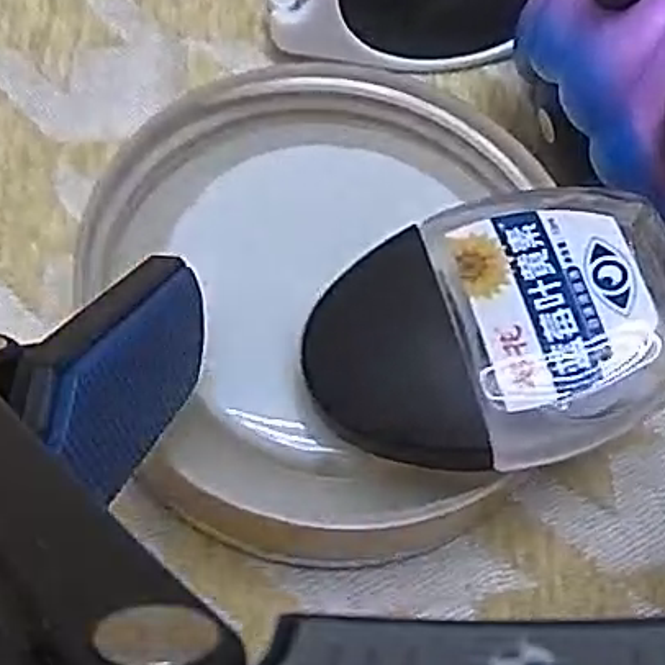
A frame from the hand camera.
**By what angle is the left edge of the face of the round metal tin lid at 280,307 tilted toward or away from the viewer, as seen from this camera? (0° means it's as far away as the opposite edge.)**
Toward the viewer by 2 degrees.

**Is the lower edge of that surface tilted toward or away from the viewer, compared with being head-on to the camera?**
Toward the viewer.

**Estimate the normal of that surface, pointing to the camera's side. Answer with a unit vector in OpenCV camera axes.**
x=0.06, y=-0.44, z=-0.90

